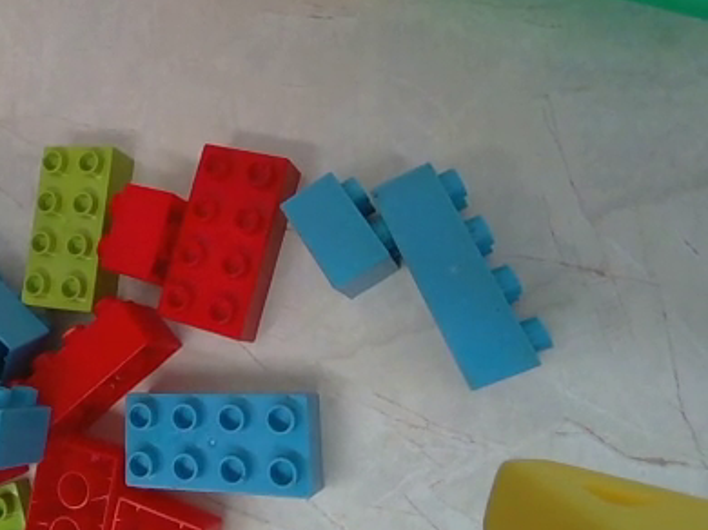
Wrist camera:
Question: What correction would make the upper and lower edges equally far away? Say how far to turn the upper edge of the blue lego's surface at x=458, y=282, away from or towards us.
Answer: Turn it 7° towards us.

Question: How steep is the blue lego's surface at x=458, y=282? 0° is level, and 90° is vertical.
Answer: 0°.

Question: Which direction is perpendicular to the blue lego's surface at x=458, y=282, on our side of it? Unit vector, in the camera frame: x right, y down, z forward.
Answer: (-0.13, -0.14, -0.98)

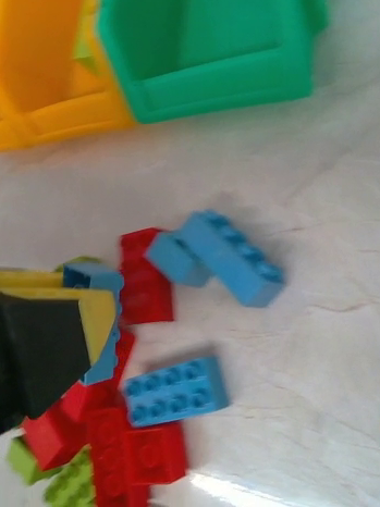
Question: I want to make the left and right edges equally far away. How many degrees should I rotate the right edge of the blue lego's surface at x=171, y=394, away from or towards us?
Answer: Turn it 34° away from us.

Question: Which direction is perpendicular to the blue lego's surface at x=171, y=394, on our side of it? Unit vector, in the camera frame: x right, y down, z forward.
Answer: (-0.51, -0.16, -0.84)

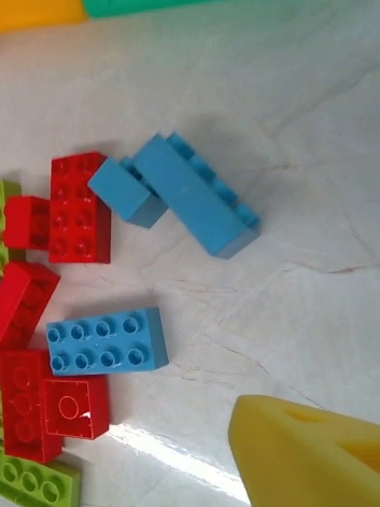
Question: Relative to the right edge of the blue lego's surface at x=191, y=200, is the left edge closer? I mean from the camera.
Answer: No.

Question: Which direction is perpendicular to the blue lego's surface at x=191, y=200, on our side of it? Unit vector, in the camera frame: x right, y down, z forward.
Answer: (-0.28, -0.06, -0.96)

